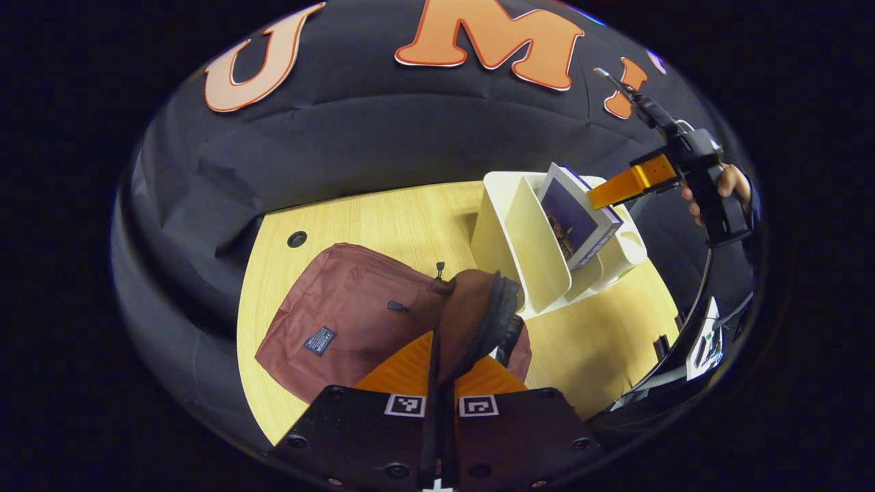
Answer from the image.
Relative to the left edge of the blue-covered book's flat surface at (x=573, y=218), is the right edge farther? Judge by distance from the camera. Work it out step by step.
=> Normal (right, down, forward): (-0.98, 0.12, -0.17)
Result: No
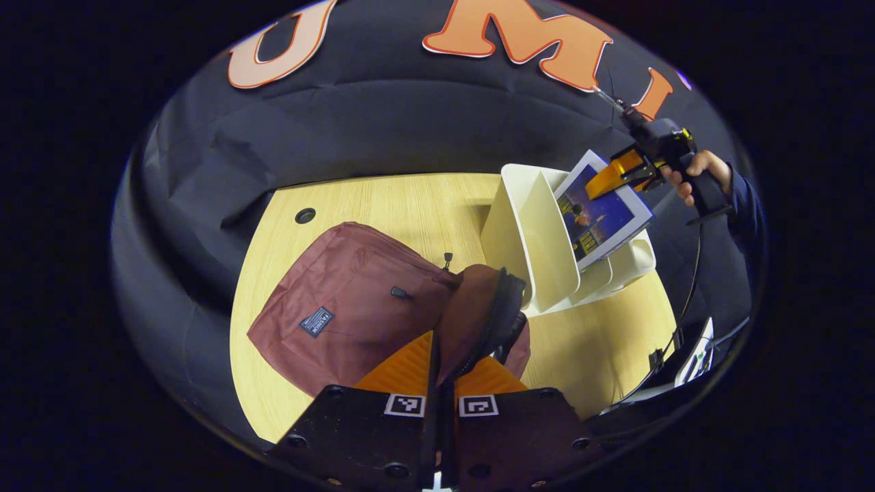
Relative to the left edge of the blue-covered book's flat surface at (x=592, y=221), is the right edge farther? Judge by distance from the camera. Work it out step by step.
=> Normal (right, down, forward): (-0.98, -0.01, -0.19)
Result: No
